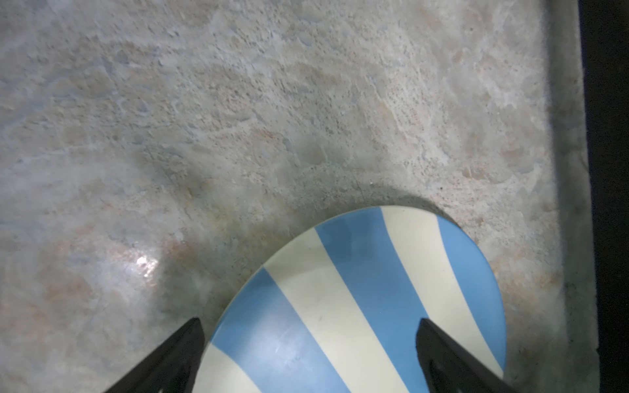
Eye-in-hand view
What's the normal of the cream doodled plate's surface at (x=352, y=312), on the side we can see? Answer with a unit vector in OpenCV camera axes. (0.32, 0.07, -0.95)
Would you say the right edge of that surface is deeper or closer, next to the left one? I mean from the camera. Deeper.
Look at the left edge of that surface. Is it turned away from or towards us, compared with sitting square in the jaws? Towards.
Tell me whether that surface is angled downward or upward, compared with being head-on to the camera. Down.
